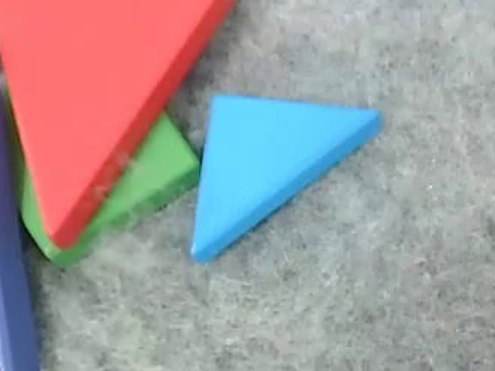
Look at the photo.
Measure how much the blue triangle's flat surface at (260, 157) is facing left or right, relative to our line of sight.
Left by 9 deg

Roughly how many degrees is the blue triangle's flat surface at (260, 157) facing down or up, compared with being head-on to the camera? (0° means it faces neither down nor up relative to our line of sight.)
Up by 19 deg

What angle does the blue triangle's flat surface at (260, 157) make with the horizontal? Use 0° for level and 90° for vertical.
4 deg

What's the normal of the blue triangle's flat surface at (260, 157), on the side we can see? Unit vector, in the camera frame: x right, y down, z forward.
[-0.17, -0.29, -0.94]

